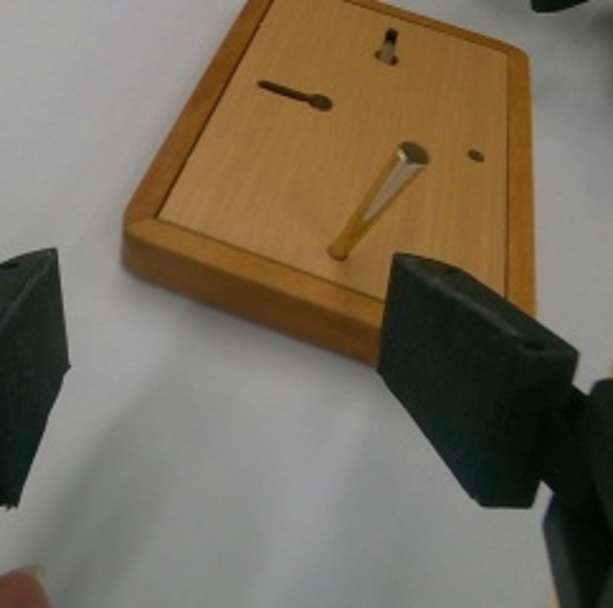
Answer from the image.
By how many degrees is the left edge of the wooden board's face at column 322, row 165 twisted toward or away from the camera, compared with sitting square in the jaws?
Toward the camera by 7°.
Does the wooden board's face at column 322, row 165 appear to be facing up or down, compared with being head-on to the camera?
Up.
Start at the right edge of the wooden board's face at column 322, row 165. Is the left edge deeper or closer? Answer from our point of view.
Closer.
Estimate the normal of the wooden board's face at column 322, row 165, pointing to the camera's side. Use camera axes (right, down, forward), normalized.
[0.30, -0.54, -0.79]
